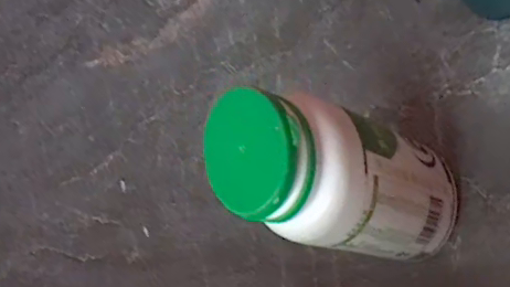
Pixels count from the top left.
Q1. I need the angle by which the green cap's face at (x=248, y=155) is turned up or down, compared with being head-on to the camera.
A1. 8° up

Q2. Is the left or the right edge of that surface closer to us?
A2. the right edge

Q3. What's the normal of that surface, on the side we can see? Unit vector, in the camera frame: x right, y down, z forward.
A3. [-0.68, -0.11, -0.72]

